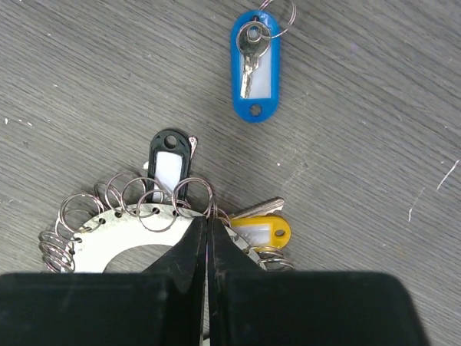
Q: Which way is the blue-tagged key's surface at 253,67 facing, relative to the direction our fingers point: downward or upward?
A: Up.
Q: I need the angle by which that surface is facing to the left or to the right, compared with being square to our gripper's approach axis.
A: 5° left.
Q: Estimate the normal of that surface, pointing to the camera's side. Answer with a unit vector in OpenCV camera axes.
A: [-0.02, 0.35, -0.94]
